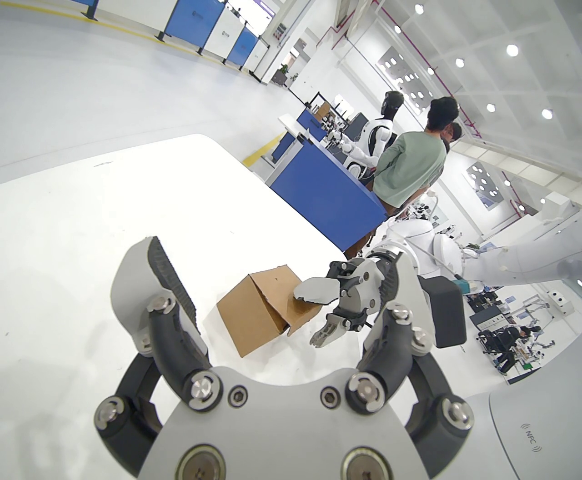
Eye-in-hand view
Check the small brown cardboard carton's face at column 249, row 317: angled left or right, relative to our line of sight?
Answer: left
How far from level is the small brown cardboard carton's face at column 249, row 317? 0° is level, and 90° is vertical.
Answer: 85 degrees
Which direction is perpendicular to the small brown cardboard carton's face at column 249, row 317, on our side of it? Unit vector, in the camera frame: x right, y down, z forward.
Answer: [-0.50, -0.01, -0.87]
